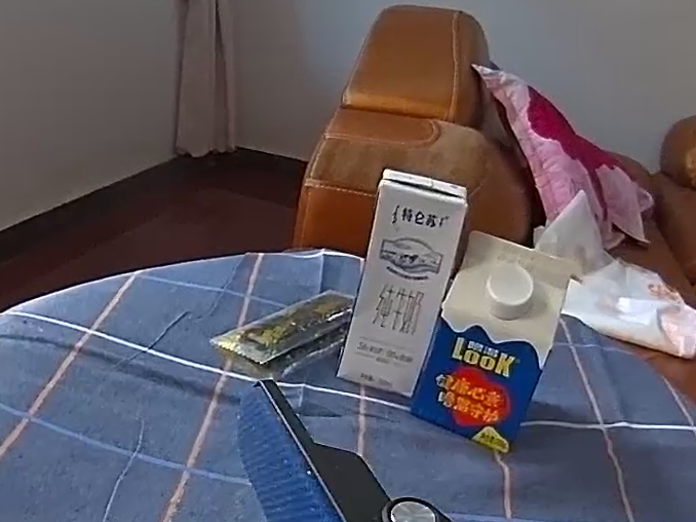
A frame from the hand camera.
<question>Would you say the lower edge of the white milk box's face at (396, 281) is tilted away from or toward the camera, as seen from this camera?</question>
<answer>Away</answer>
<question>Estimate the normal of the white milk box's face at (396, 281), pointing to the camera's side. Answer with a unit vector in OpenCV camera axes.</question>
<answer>[-0.17, 0.34, -0.92]</answer>
